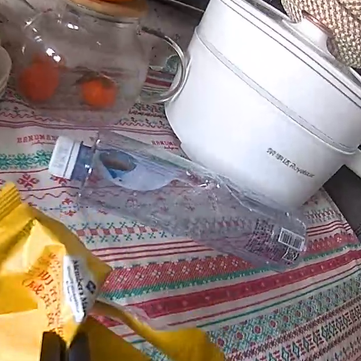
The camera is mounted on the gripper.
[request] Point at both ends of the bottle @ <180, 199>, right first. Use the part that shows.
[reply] <303, 255> and <52, 152>
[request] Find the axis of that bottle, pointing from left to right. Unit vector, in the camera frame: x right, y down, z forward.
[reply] x=0.90, y=0.36, z=0.24
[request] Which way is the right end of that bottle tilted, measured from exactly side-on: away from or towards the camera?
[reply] away
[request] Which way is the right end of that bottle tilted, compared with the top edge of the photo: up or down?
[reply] down
